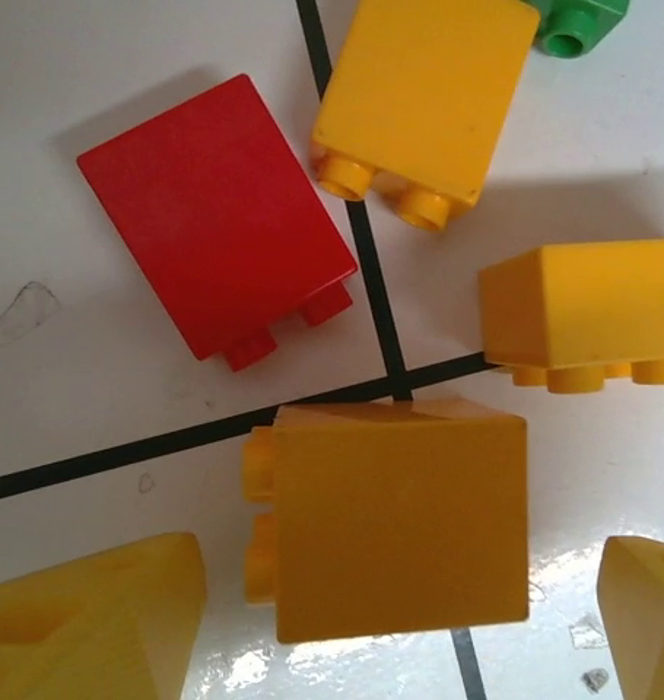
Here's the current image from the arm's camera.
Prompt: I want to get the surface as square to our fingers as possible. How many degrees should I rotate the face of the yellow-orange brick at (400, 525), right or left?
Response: Turn it 10 deg left

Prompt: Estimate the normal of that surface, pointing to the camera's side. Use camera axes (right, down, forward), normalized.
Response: x=0.05, y=0.00, z=-1.00

